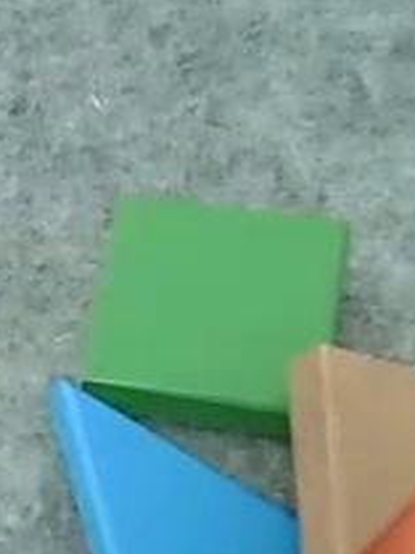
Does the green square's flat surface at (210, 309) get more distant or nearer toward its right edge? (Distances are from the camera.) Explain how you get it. Normal (right, down, forward): [0.19, -0.54, -0.82]
Result: More distant
